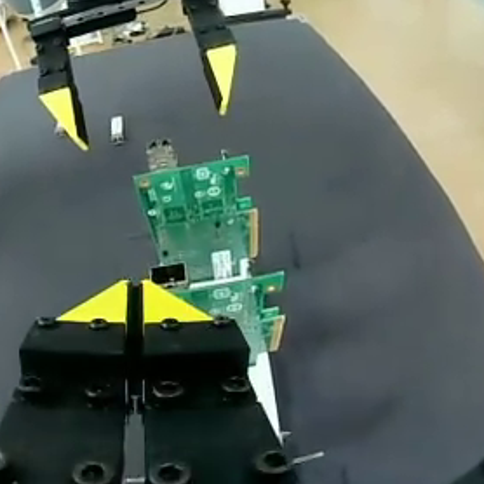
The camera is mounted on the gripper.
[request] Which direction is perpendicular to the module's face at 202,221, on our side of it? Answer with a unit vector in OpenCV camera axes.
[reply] x=0.20, y=0.77, z=-0.60
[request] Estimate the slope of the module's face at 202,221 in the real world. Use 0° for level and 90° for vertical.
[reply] 88 deg
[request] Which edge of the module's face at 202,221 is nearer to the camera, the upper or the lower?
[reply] The upper edge
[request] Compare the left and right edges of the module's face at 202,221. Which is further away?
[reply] The right edge
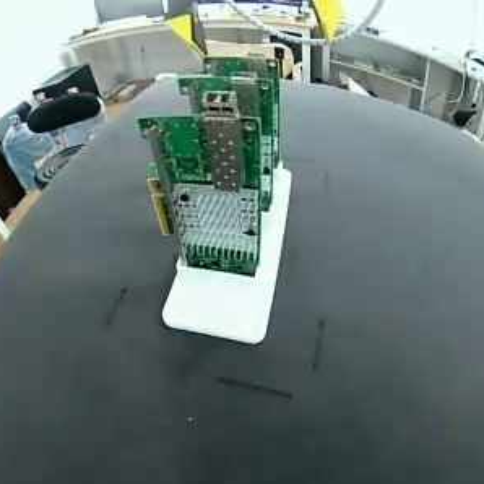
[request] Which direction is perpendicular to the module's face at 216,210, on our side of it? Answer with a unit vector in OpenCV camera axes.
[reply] x=-0.11, y=0.67, z=-0.73
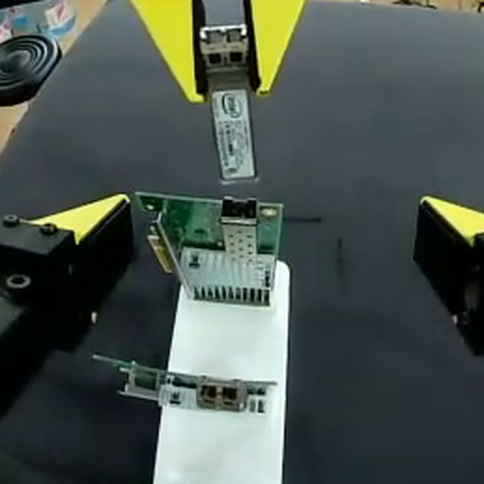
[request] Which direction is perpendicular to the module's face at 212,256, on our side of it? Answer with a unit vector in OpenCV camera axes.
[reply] x=-0.13, y=0.87, z=-0.48
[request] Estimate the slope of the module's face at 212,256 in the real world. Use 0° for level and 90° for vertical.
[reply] 86 deg
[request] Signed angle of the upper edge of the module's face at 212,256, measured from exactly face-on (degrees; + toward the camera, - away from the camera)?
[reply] 64
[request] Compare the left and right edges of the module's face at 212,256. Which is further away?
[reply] The left edge
